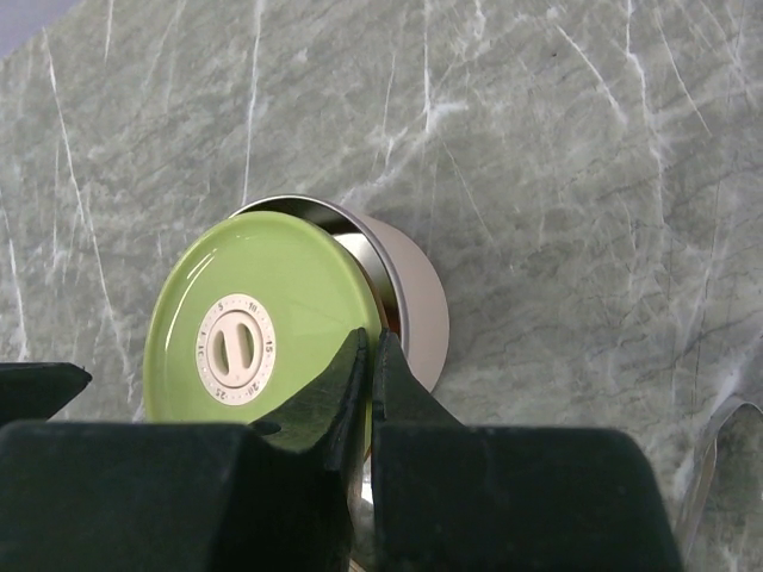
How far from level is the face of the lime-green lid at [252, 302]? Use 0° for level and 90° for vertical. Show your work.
Normal (right, down, forward): (-0.50, -0.07, -0.86)
Up: (-0.44, -0.03, -0.90)
Result: 5°
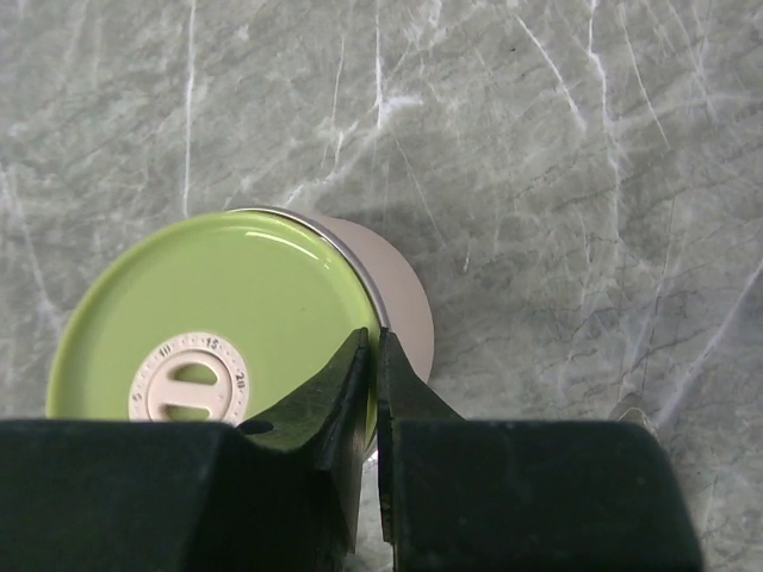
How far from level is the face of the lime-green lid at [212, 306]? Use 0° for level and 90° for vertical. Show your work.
Normal (right, down, forward): (-0.22, -0.16, -0.96)
Up: (-0.38, 0.07, -0.92)
Result: 16°
